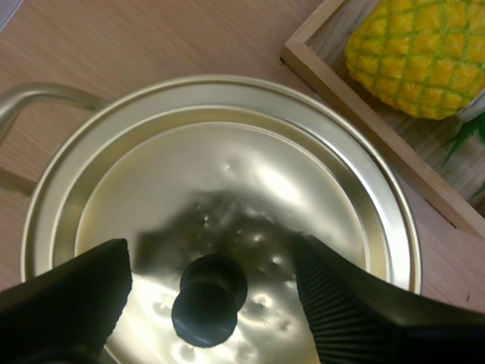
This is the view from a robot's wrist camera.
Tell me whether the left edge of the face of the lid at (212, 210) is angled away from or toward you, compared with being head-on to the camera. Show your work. Normal (right, down, forward): [-0.08, 0.08, -0.99]
Result: away
